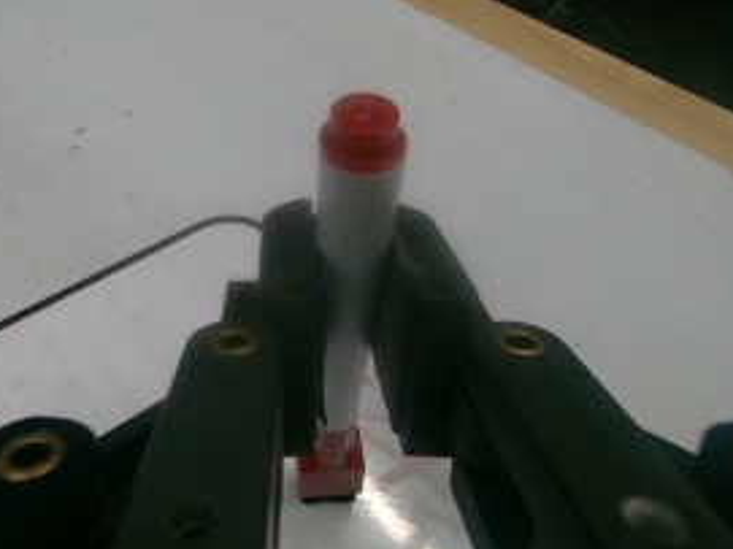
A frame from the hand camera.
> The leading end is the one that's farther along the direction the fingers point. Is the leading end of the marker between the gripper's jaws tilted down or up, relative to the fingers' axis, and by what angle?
Down by 71°.
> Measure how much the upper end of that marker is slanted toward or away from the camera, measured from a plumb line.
Away from the camera by 8°.
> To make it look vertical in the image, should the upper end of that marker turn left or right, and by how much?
Turn it left by 4°.
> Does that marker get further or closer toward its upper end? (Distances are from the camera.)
Closer.
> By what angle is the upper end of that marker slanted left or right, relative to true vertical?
Left by 7°.
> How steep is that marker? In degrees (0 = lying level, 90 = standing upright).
80°.
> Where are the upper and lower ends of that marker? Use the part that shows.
(365,93) and (335,503)
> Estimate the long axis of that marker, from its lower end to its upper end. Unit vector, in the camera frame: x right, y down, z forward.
x=0.07, y=-0.76, z=-0.65
